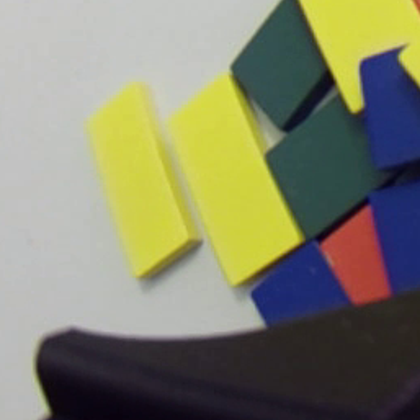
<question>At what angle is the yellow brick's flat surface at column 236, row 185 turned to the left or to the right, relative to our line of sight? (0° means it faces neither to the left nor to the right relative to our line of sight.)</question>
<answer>36° left</answer>
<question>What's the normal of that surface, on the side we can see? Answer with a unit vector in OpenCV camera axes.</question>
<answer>x=-0.62, y=-0.04, z=-0.79</answer>
